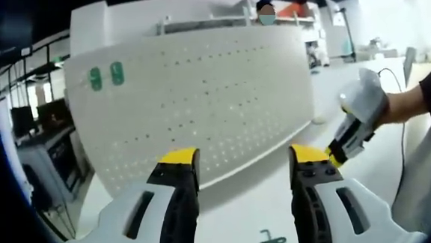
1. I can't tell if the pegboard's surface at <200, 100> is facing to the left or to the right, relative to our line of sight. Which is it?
Right
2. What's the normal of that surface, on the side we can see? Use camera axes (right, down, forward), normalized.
[0.40, 0.22, -0.89]
